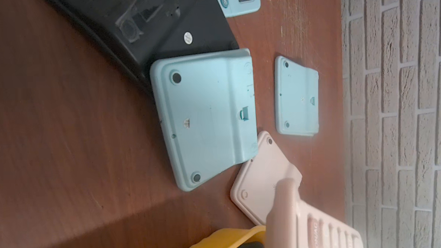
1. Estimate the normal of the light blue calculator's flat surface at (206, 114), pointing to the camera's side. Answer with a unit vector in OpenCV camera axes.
[0.61, 0.14, -0.78]
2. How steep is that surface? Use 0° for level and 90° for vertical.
14°
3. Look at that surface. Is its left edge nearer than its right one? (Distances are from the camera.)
yes
